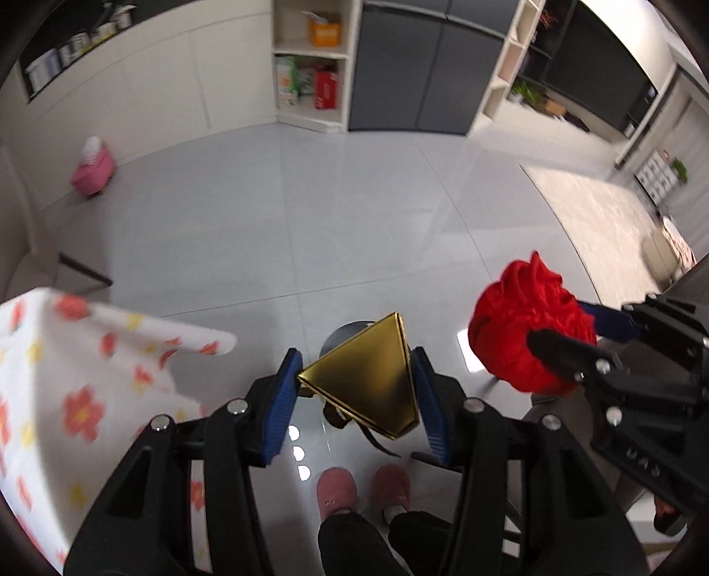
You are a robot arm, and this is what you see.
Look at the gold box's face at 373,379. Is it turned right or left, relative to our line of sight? Right.
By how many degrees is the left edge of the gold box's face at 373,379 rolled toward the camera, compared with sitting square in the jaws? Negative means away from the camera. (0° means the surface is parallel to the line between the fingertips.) 5
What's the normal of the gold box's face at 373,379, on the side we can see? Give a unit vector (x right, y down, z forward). x=0.09, y=-0.14, z=-0.99
